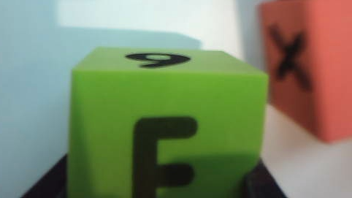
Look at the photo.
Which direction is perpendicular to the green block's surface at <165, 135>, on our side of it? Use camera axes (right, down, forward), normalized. (0.10, 0.20, -0.97)
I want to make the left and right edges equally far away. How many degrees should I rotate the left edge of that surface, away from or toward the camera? Turn it 4° away from the camera.
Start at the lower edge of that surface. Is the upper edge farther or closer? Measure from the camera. Closer.
